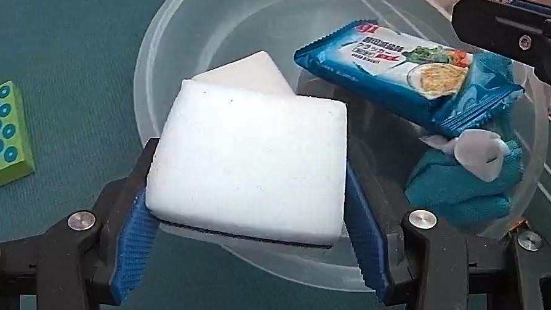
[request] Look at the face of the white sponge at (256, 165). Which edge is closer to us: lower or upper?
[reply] the lower edge
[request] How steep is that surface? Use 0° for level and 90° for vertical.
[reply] 3 degrees
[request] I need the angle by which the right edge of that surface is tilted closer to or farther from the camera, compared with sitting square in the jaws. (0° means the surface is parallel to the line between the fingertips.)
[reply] farther from the camera by 2 degrees
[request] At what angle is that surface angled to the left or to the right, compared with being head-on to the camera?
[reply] to the right by 3 degrees
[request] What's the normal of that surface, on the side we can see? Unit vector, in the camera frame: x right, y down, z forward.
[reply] x=0.10, y=-0.43, z=-0.90
